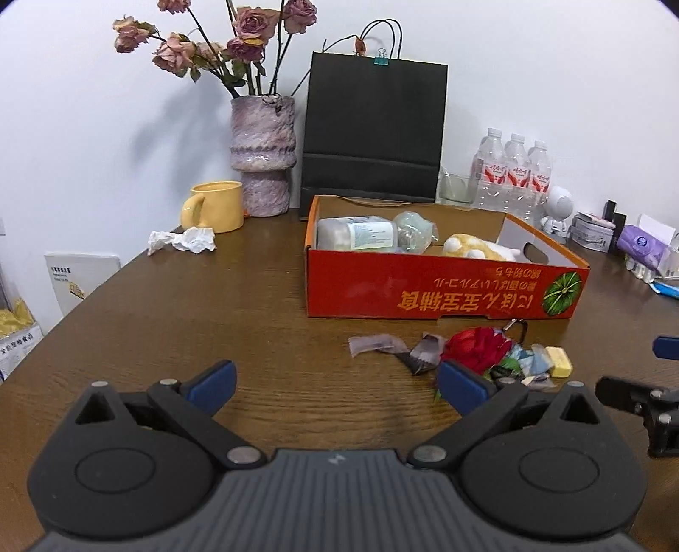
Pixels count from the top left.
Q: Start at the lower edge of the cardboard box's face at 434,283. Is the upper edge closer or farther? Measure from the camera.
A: closer
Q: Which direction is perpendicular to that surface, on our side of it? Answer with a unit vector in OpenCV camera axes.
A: [0.03, 0.50, -0.87]
